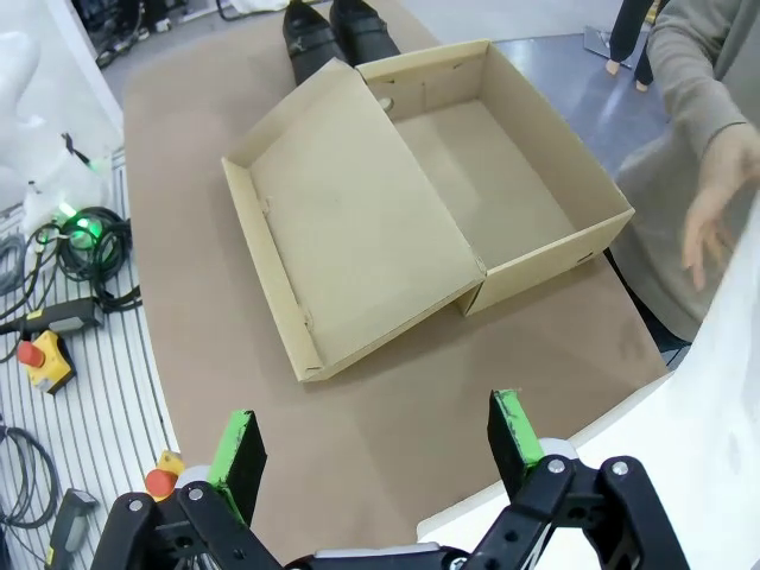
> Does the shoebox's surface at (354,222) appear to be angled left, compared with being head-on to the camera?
yes
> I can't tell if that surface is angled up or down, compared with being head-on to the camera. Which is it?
up
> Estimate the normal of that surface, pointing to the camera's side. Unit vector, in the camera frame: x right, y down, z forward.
x=-0.52, y=-0.12, z=-0.85
